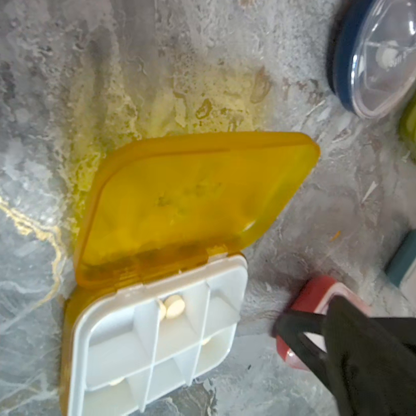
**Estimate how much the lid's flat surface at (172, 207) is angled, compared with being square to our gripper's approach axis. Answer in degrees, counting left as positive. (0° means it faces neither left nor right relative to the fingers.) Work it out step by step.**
Normal (right, down, forward): (0.51, 0.60, -0.61)
Fingers: (-0.12, -0.65, 0.75)
Result: -24

